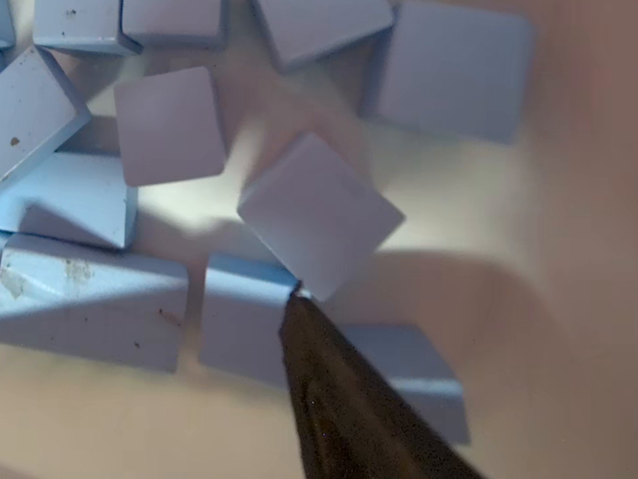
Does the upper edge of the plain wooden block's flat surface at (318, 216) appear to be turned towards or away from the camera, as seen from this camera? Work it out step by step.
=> Normal (right, down, forward): [0.10, 0.22, -0.97]
Result: Towards the camera
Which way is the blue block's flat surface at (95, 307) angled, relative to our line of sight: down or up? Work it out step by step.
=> Normal (right, down, forward): [0.37, 0.24, -0.90]
Result: Down
